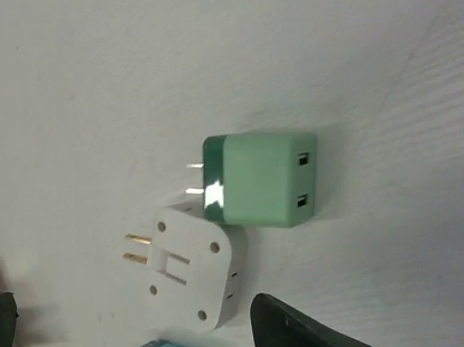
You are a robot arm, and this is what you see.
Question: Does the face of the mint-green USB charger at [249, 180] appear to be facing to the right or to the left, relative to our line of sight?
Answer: left

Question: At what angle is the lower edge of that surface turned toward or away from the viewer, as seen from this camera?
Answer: 7° away

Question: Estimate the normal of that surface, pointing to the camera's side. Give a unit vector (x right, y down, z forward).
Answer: x=-0.49, y=0.09, z=-0.87

